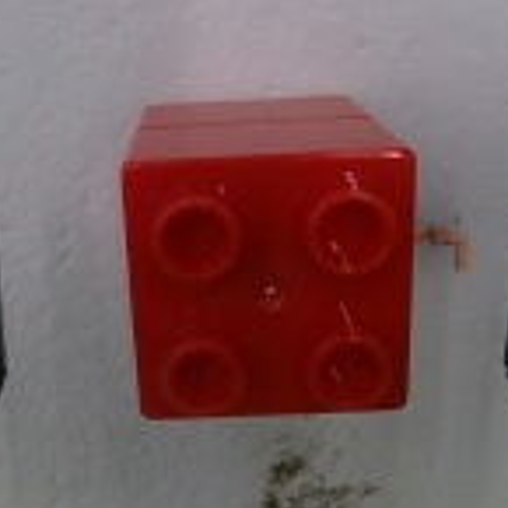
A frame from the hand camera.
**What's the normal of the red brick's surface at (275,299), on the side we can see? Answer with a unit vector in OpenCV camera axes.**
x=0.09, y=0.31, z=-0.95

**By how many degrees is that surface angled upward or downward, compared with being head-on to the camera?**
downward by 22°

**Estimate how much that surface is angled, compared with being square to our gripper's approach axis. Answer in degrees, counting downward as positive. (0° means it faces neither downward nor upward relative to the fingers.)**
-2

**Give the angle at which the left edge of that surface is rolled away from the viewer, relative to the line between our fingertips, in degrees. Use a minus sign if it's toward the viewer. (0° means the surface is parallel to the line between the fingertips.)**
0

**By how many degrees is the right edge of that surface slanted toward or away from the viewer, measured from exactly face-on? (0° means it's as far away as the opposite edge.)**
away from the viewer by 7°

